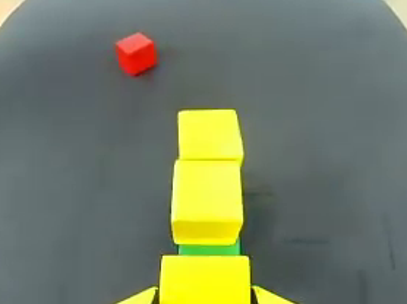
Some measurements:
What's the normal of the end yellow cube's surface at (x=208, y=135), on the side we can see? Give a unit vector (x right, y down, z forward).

x=0.02, y=-0.57, z=-0.82

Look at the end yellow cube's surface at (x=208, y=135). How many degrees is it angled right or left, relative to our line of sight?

2° right.

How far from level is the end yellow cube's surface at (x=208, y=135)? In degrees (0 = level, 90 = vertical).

1°.

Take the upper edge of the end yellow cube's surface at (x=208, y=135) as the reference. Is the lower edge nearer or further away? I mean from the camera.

Nearer.

